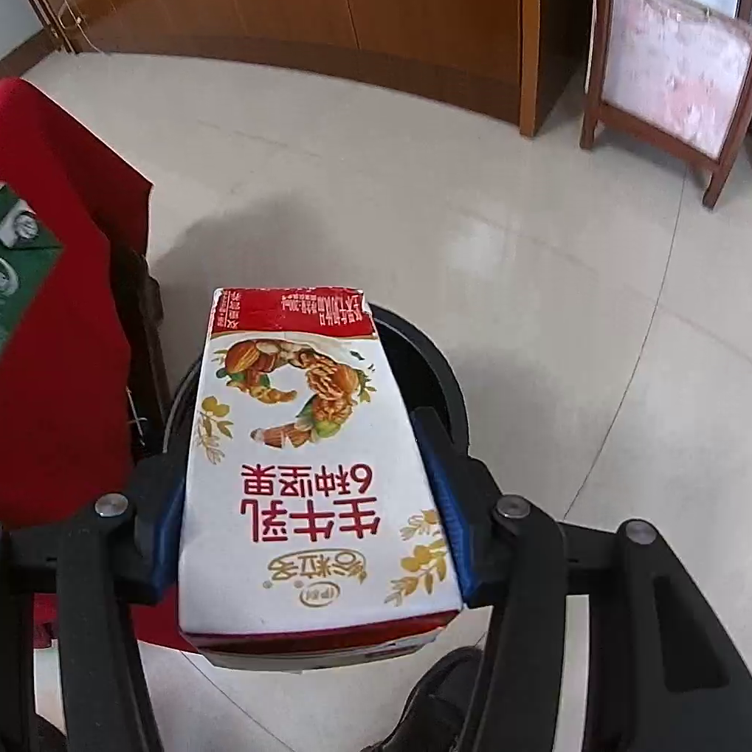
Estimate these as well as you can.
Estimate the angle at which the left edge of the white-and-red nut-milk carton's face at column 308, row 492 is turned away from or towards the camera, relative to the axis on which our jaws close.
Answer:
Towards the camera by 1°.
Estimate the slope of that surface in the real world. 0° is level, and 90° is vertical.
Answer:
26°.
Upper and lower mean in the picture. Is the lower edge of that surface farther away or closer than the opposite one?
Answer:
Closer.
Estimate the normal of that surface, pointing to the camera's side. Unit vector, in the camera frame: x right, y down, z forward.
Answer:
(0.11, -0.71, -0.69)
